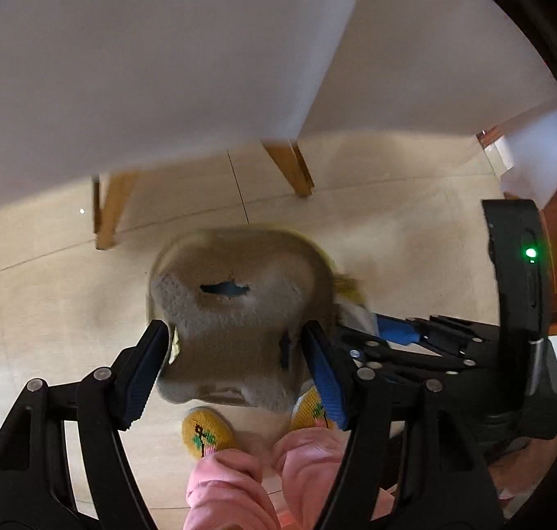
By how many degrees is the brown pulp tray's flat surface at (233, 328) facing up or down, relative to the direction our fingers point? 18 degrees up
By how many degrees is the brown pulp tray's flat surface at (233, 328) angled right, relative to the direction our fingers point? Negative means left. -2
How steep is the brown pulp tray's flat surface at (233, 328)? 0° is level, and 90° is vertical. 10 degrees
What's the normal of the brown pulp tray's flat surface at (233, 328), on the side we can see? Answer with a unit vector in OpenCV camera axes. [0.14, -0.02, -0.99]
